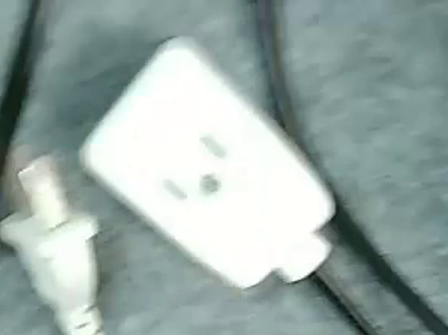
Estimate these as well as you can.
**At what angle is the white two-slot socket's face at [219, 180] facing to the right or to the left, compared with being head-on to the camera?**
to the right by 5°

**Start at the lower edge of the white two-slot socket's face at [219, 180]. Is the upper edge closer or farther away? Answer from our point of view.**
closer

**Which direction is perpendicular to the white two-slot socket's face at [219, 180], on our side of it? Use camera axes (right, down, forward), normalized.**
[0.09, 0.30, -0.95]

